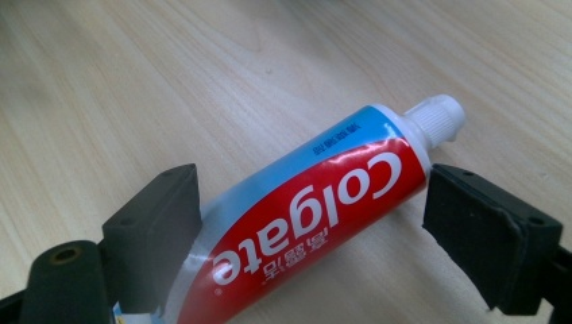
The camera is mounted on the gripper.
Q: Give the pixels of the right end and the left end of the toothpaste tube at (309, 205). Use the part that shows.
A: (452, 97) and (161, 314)
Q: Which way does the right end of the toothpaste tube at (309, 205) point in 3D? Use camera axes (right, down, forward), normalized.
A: [0.81, -0.59, 0.05]
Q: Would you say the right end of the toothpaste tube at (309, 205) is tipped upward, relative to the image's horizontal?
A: Yep
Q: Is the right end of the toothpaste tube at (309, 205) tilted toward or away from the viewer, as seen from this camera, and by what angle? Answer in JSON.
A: {"direction": "away", "degrees": 2}
